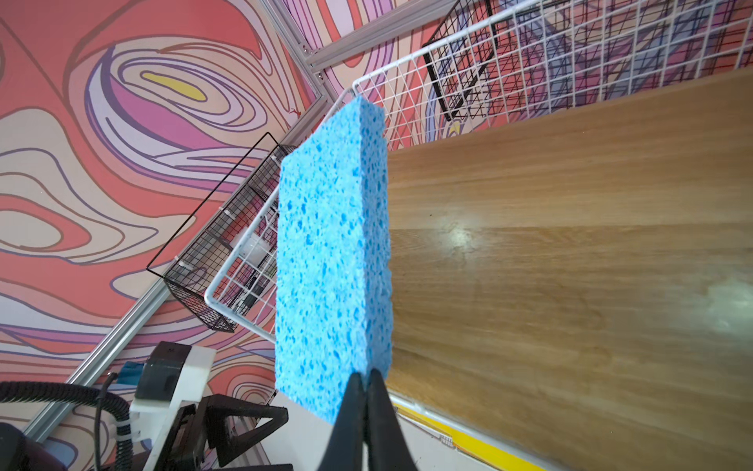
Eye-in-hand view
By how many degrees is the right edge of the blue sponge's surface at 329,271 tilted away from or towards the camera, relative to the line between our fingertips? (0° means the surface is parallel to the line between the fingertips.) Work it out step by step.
Normal (right, down, forward): [-0.68, -0.10, -0.73]
Line between the fingertips: [1.00, 0.00, 0.06]
Result: Towards the camera by 46°.
